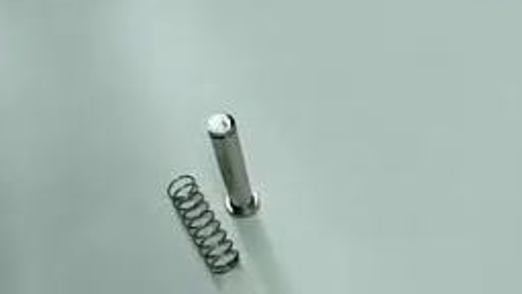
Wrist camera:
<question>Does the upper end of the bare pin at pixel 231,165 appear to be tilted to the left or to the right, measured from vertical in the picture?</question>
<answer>To the left</answer>
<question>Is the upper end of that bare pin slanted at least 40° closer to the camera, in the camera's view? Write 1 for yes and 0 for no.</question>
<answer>1</answer>
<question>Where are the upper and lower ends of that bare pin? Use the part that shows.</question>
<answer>218,113 and 246,217</answer>
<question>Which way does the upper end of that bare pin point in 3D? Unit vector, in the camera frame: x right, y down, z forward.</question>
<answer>x=-0.11, y=-0.64, z=-0.76</answer>
